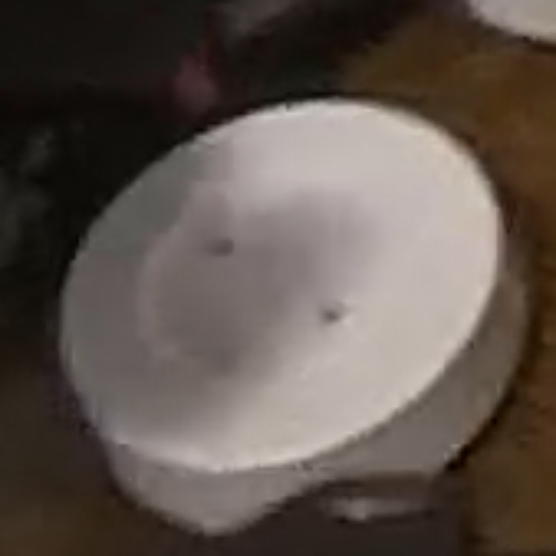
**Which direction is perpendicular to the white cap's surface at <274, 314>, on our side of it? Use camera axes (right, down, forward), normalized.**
(-0.33, -0.65, -0.68)

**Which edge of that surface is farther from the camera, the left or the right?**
The left edge.

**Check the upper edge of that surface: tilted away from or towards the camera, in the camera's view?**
Away from the camera.

